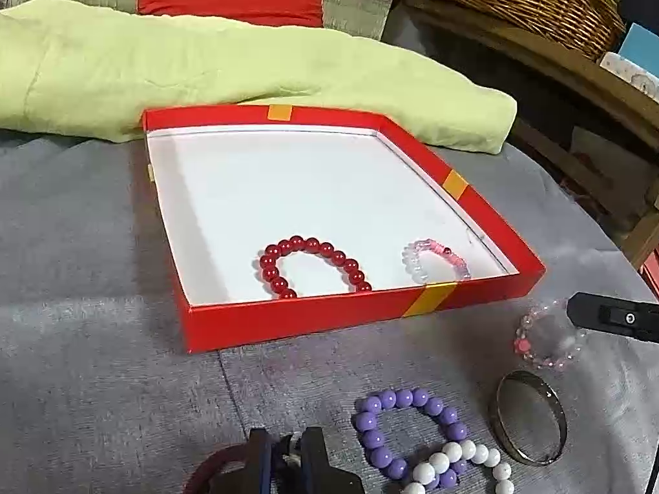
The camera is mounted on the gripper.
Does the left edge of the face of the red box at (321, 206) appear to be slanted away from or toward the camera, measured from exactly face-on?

Toward

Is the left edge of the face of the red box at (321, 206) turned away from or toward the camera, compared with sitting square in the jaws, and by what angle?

Toward by 9 deg

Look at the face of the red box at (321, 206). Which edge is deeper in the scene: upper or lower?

Upper

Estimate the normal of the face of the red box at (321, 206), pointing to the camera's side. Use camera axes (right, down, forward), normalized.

(0.25, -0.77, -0.59)

